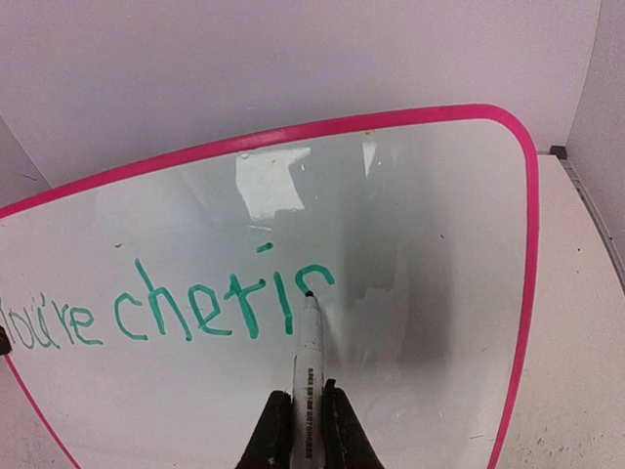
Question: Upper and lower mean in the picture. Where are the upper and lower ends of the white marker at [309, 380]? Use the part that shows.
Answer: [313, 291] and [304, 468]

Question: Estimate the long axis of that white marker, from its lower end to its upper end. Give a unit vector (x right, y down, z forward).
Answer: (0.02, -0.31, 0.95)

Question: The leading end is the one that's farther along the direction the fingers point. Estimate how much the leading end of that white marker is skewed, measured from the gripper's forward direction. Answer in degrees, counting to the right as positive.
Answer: 2

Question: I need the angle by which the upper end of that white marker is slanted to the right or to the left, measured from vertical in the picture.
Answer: 3° right

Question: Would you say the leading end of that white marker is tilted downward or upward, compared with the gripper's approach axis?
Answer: Down

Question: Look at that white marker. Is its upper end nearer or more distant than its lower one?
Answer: More distant

